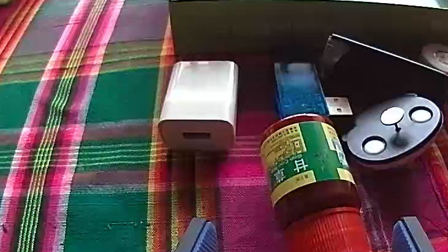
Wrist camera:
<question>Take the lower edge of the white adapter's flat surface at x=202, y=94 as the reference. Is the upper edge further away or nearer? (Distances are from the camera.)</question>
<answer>Further away</answer>
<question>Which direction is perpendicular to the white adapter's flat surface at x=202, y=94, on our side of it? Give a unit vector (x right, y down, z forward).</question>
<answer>[-0.05, -0.67, -0.74]</answer>
